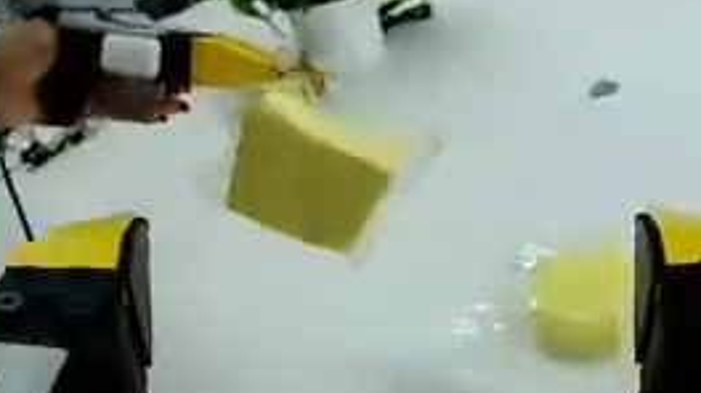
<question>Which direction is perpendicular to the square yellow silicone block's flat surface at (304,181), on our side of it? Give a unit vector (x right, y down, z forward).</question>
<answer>(-0.17, 0.46, -0.87)</answer>
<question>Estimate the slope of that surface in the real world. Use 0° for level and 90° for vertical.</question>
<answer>81 deg.</answer>
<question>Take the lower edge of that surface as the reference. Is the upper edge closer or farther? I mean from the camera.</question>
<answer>Closer.</answer>
